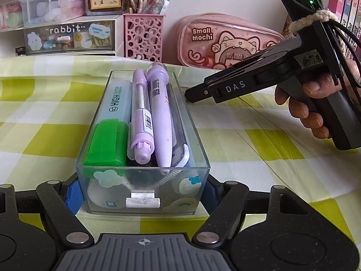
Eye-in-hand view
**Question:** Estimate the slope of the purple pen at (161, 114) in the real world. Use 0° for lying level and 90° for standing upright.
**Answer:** 7 degrees.

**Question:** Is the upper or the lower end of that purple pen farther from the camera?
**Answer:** Upper.

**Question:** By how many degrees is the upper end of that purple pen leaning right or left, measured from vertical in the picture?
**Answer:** Left by 5 degrees.

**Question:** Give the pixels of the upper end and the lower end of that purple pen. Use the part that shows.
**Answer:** (155, 62) and (165, 167)

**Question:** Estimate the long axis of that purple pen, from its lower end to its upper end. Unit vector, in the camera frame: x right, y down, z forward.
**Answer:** (-0.12, -0.67, 0.74)

